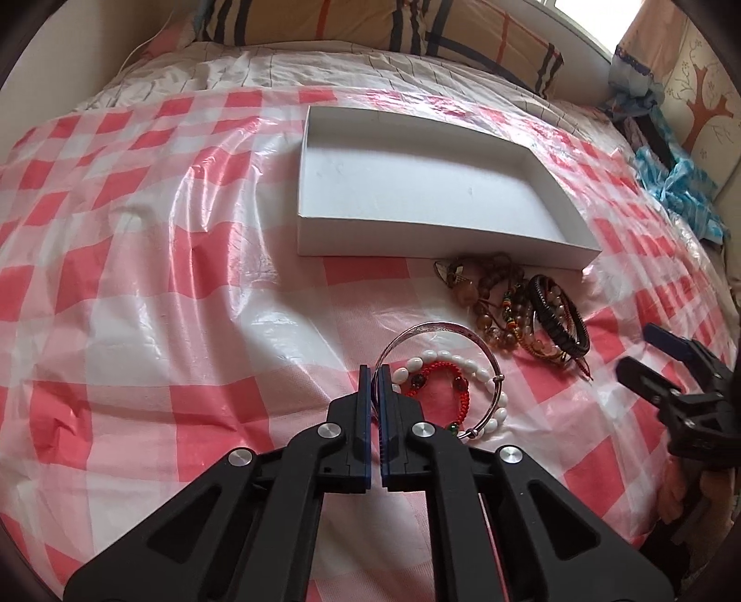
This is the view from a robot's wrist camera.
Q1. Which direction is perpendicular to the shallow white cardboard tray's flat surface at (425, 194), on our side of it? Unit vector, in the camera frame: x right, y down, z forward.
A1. x=0.19, y=-0.47, z=-0.86

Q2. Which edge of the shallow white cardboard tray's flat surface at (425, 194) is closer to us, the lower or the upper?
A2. Lower.

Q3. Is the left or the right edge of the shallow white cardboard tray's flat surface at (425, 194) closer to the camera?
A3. Left.

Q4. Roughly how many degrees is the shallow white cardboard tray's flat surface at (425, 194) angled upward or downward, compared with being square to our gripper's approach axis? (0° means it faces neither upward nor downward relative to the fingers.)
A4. Up by 44°.

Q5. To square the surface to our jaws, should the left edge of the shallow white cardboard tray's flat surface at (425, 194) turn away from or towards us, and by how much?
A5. Turn it away from us by 10°.

